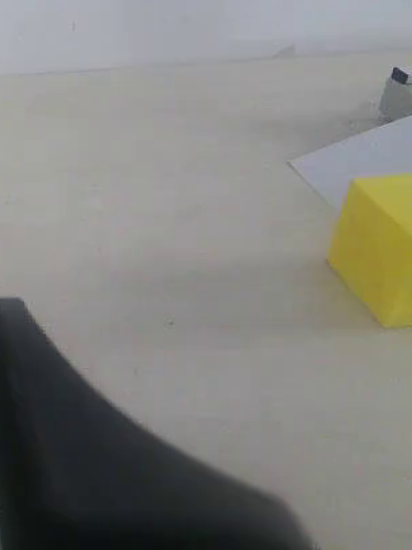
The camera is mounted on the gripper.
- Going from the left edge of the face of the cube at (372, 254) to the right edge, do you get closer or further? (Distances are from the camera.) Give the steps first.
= Normal (right, down, forward): (-0.91, 0.15, -0.38)
Result: Closer
